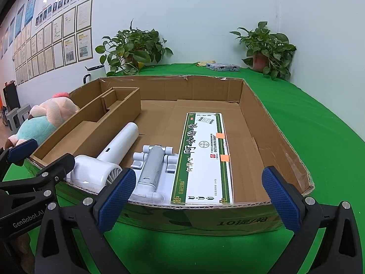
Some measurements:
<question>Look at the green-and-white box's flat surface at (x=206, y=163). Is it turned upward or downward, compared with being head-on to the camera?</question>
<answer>Up.</answer>
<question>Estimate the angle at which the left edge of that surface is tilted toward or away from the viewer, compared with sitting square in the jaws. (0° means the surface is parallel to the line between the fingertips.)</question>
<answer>1 degree away.</answer>
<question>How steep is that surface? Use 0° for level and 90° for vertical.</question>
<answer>6 degrees.</answer>
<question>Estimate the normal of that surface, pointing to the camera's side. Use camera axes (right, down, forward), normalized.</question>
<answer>x=-0.08, y=-0.77, z=-0.64</answer>
